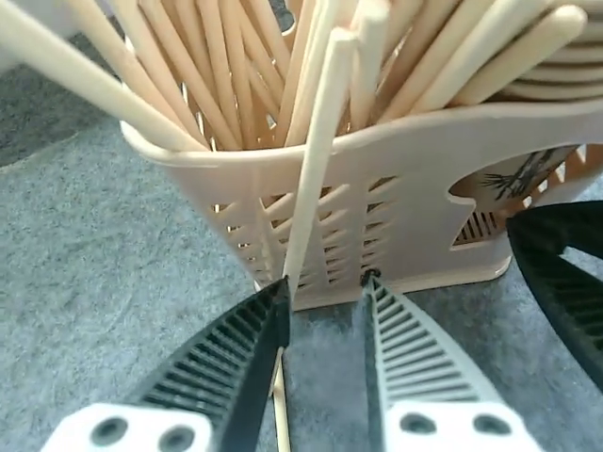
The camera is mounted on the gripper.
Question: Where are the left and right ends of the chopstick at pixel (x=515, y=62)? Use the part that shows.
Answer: (x=454, y=107) and (x=584, y=10)

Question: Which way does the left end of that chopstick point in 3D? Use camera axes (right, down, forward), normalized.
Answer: (-0.40, 0.29, 0.87)

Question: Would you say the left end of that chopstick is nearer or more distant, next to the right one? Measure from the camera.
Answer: more distant

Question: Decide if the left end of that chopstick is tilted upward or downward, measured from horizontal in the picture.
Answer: downward

